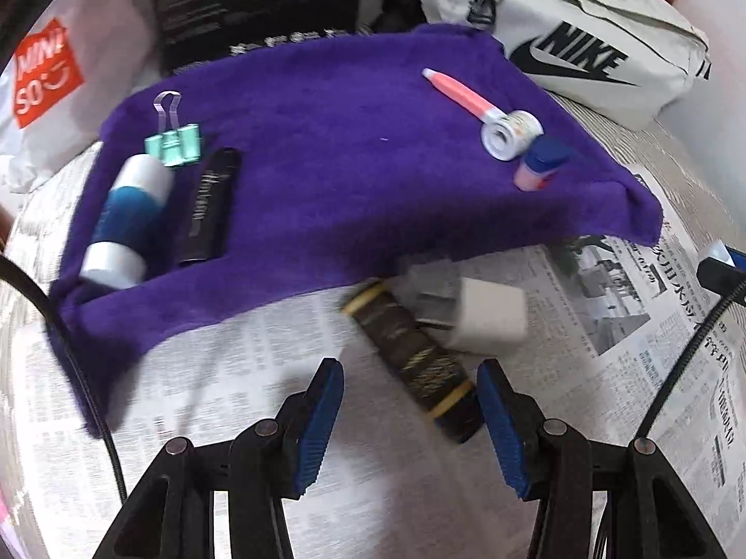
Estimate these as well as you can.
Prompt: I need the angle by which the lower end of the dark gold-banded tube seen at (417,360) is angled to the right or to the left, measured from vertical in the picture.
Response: 38 deg right.

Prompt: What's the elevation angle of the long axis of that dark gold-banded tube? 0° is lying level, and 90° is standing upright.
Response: 2 deg.

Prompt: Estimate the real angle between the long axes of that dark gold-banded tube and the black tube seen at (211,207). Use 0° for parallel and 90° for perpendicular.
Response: 29 deg.

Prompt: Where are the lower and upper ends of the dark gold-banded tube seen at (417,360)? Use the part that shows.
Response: (476,433) and (359,285)

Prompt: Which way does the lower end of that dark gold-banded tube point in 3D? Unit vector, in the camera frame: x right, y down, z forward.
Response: (0.58, 0.74, -0.34)

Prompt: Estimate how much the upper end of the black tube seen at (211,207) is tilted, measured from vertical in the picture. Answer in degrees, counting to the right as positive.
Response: 12

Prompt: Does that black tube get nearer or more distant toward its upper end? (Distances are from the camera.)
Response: More distant.

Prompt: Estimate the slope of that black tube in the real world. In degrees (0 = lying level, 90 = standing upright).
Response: 3 deg.

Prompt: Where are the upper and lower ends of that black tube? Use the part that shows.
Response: (227,146) and (199,270)

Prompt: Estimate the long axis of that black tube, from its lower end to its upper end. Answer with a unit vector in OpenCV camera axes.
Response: (-0.11, -0.90, 0.41)

